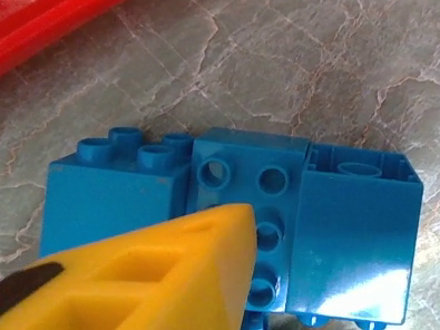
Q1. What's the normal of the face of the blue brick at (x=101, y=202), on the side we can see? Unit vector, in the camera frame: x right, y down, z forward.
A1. x=-0.24, y=0.24, z=-0.94

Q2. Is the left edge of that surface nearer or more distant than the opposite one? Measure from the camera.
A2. more distant

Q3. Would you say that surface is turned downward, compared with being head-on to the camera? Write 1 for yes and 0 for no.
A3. 1

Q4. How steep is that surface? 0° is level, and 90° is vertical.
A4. 1°

